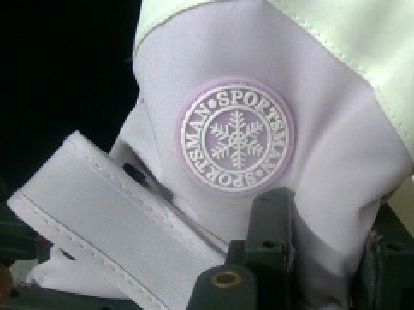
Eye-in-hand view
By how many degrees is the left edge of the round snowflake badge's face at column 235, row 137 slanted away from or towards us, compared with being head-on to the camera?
13 deg away
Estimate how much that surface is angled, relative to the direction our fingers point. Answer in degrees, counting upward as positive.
-7
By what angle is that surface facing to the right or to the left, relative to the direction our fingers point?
6 deg left
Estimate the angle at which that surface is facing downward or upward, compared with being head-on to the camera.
15 deg down
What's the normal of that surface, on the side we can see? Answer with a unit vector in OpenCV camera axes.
x=-0.28, y=0.30, z=-0.91
